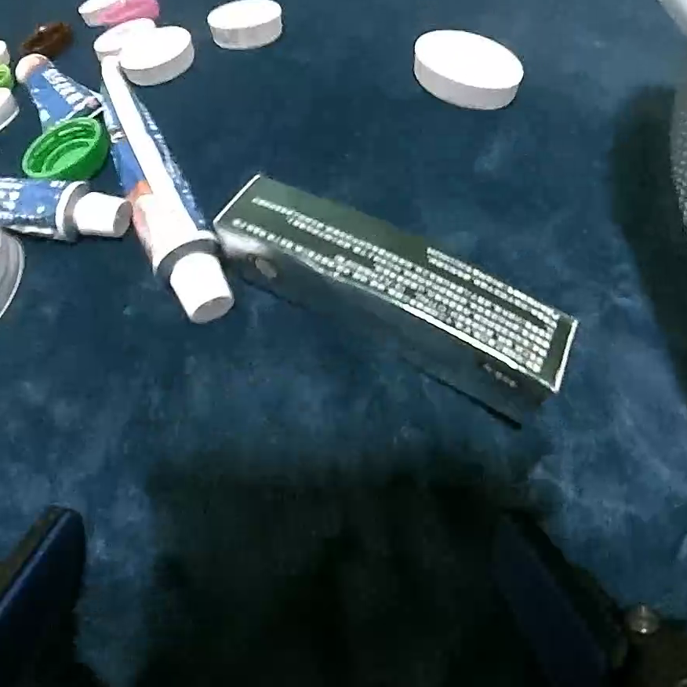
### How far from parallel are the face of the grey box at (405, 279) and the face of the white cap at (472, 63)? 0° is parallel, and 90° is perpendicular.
3 deg

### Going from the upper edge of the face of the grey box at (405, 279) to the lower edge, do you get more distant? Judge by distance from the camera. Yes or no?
no

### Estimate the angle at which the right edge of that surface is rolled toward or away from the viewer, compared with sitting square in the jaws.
toward by 7 deg

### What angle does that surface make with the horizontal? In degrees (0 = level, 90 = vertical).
2 deg

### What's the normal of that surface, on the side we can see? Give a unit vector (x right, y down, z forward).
x=0.00, y=-0.46, z=-0.89

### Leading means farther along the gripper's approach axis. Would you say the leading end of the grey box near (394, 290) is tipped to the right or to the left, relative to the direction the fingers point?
left

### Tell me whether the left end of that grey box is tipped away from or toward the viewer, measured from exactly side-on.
away

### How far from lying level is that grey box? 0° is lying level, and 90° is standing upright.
1 deg

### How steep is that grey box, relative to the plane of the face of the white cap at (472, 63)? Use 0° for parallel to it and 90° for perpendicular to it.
1 deg

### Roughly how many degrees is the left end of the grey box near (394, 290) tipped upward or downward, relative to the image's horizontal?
up by 28 deg

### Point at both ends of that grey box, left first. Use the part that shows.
(221, 207) and (560, 386)

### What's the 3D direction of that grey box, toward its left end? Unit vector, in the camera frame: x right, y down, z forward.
x=-0.85, y=-0.48, z=0.23

